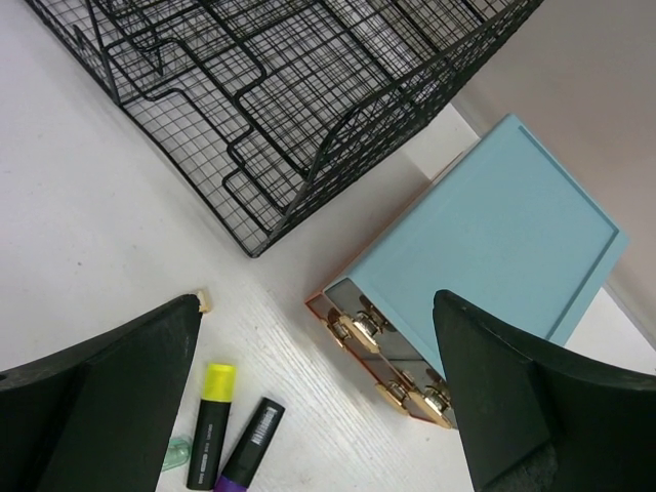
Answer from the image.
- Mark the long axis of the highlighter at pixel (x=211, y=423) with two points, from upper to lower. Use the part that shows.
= (x=223, y=364) and (x=198, y=490)
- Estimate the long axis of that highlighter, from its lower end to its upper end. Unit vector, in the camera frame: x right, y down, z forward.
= (0.14, -0.95, 0.28)
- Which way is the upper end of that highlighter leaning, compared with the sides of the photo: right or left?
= right
